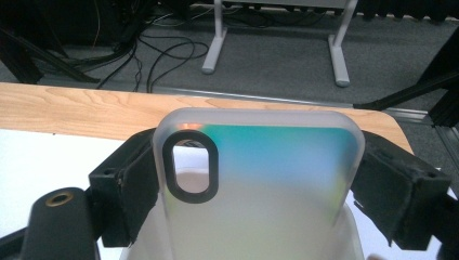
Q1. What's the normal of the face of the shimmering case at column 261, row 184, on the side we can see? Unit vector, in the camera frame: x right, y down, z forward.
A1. x=0.00, y=0.42, z=-0.91

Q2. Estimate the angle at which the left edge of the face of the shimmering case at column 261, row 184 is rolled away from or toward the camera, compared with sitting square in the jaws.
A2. 0°

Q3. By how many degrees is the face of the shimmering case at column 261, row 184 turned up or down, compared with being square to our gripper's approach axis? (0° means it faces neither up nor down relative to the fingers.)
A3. 7° down

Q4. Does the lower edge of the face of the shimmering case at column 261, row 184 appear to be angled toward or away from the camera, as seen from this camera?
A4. away

